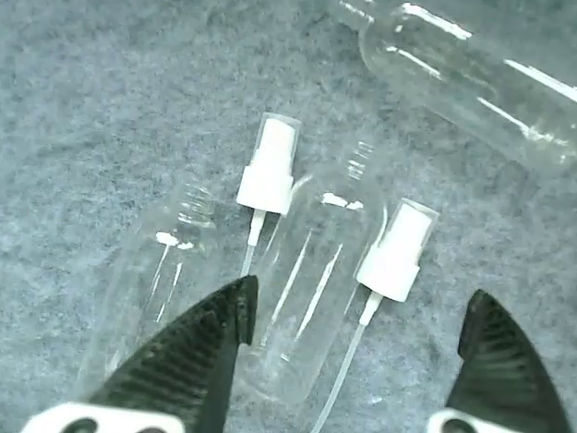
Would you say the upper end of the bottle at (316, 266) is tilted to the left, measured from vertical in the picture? No
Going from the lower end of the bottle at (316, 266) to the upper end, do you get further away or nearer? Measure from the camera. Nearer
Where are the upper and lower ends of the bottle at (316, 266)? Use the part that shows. (359, 141) and (270, 400)
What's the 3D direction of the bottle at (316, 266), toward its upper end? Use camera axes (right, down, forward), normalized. x=0.32, y=-0.94, z=-0.09
